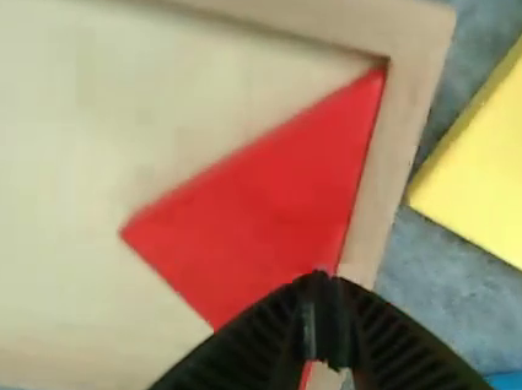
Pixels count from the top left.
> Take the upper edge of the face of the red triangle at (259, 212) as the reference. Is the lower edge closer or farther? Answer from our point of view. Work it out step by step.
Normal (right, down, forward): [-0.16, 0.50, -0.85]
Result: Farther.
